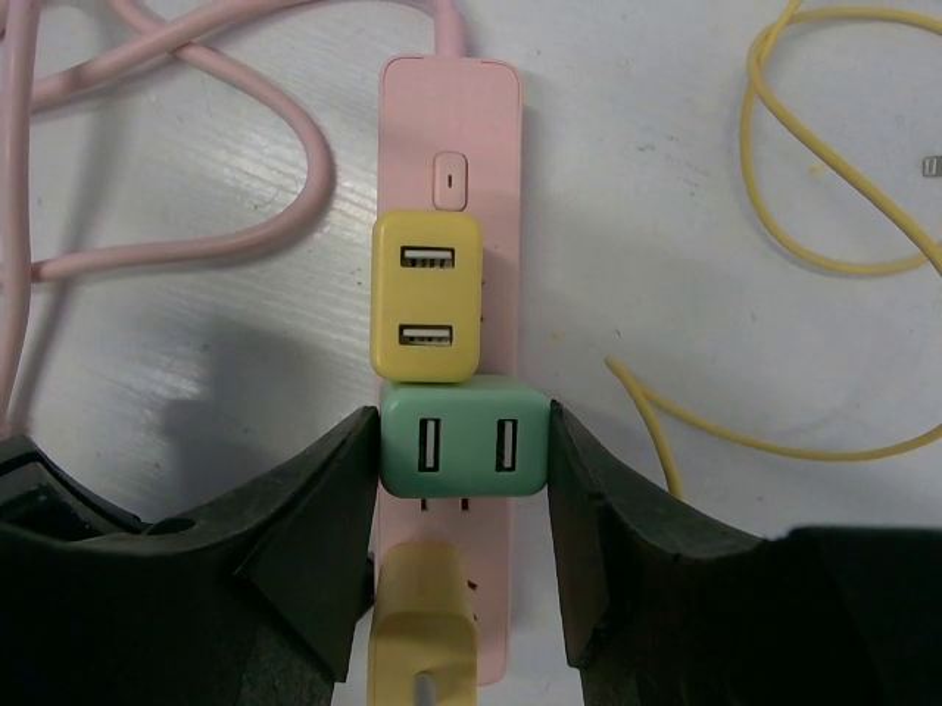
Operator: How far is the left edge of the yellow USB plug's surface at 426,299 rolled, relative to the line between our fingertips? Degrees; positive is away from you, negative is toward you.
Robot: -7
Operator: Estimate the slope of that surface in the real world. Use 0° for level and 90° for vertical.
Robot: 7°
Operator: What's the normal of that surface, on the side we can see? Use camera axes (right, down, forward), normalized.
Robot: (0.09, 0.05, -0.99)
